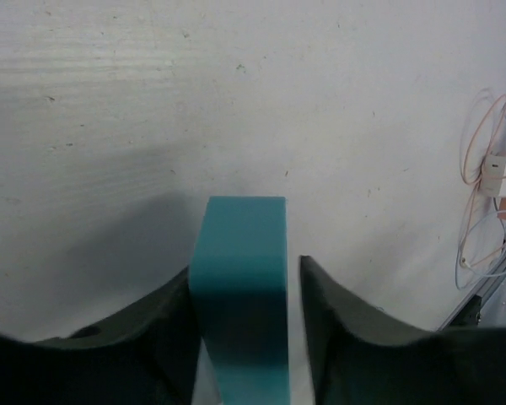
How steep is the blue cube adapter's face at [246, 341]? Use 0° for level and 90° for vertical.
44°
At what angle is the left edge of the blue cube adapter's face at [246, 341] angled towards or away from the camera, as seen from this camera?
Away by 5°
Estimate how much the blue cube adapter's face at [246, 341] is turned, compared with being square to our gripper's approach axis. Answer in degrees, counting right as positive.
0
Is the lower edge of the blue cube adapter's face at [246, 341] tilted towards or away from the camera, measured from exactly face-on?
Away
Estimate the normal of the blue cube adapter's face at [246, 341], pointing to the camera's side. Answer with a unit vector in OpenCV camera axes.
[-0.05, 0.55, -0.83]
